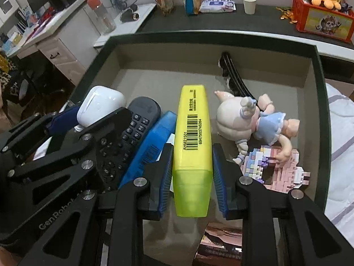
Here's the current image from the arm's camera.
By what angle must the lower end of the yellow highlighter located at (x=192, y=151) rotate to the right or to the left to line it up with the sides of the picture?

0°

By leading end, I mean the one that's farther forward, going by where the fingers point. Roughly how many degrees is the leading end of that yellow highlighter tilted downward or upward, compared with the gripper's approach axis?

39° upward

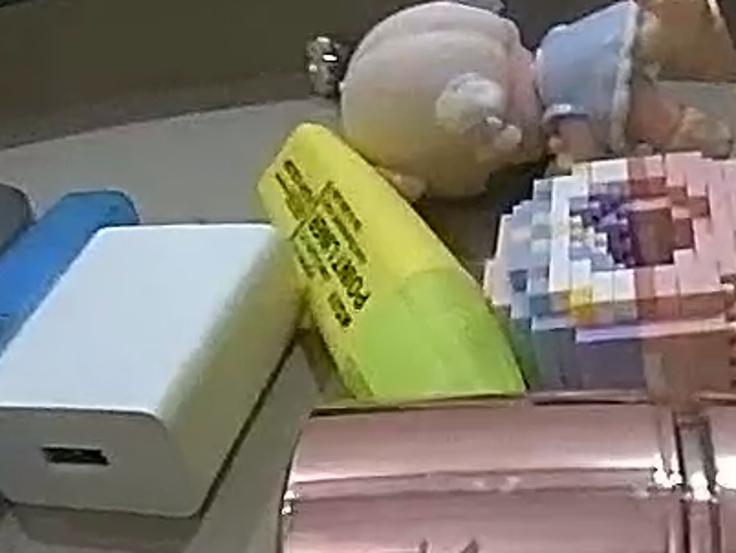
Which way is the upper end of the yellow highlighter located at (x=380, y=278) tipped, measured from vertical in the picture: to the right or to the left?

to the left

